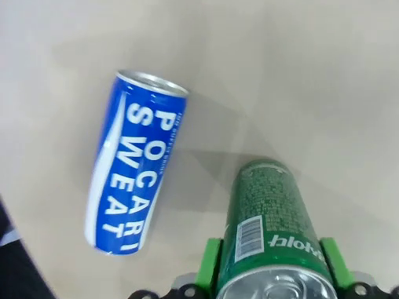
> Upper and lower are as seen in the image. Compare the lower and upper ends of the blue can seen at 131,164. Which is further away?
lower
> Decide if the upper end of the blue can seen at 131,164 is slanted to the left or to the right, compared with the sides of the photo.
right
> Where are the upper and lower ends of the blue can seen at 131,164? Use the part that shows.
155,76 and 114,254
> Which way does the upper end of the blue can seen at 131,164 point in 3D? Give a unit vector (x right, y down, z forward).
[0.31, -0.90, -0.31]
